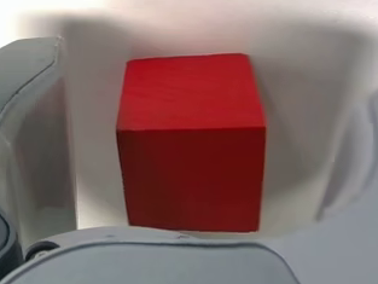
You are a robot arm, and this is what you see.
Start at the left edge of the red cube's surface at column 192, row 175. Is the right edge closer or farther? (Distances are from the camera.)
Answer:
Farther.
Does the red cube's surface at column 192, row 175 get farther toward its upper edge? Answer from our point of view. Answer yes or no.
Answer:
No.
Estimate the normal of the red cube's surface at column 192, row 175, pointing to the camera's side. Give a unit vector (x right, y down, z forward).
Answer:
x=0.14, y=0.53, z=-0.83
